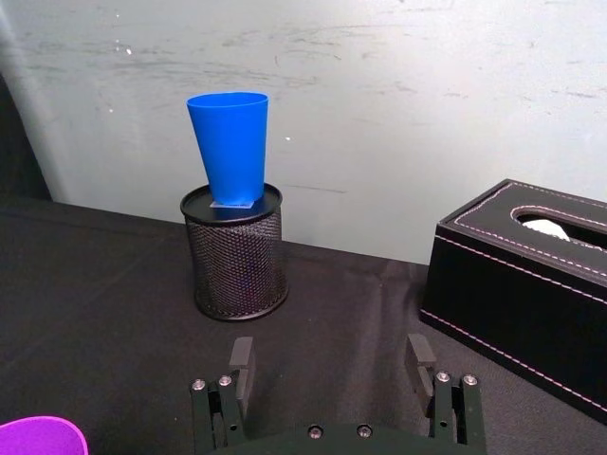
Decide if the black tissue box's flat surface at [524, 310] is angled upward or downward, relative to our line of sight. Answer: Down
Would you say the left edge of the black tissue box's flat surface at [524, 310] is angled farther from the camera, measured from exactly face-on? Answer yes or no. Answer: Yes
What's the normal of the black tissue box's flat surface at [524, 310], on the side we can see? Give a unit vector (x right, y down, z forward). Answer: x=-0.73, y=0.35, z=-0.59
